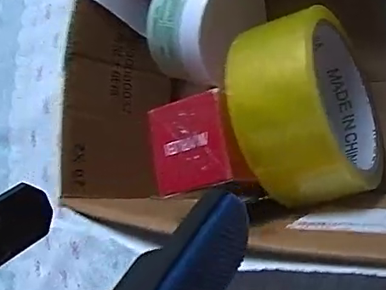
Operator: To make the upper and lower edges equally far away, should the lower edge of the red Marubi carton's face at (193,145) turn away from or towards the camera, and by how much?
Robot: Turn it 4 degrees away from the camera
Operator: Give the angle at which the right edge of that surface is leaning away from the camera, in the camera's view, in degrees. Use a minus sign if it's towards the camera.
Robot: -36
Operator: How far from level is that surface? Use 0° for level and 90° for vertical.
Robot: 5 degrees
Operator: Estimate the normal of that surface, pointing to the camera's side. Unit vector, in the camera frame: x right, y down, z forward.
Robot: (-0.58, -0.05, -0.81)
